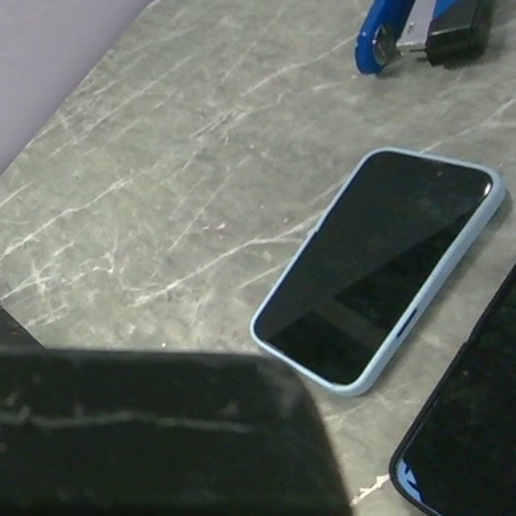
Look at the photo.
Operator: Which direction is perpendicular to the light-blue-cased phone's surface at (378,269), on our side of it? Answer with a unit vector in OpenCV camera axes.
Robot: [-0.45, -0.41, -0.80]
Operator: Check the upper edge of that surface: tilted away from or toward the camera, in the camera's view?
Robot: away
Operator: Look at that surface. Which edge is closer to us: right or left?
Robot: right
